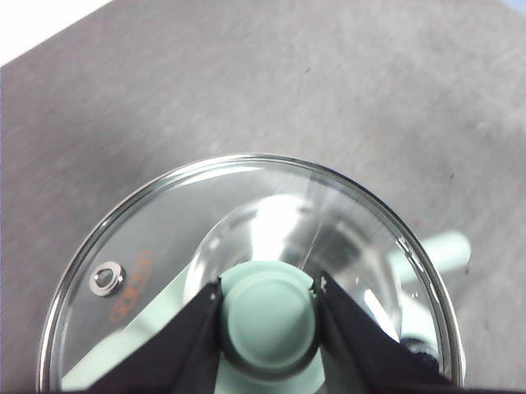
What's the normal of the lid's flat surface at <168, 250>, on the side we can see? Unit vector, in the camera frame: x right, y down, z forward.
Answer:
(0.23, -0.33, -0.92)
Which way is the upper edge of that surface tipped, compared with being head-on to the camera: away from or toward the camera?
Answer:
Away from the camera
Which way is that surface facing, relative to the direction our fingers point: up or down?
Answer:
Up
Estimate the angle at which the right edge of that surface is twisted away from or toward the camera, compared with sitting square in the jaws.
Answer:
14 deg away from the camera
